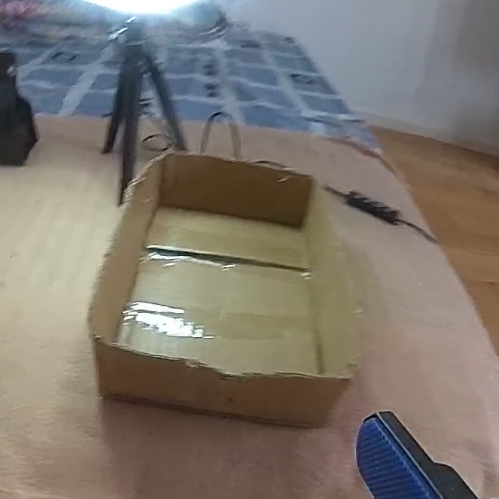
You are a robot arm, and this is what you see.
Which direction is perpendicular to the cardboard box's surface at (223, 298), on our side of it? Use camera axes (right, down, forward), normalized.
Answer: [0.17, -0.80, -0.58]
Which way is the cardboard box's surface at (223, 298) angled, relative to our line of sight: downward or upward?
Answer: up
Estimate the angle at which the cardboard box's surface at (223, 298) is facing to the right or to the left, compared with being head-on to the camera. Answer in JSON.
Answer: {"direction": "right", "degrees": 12}
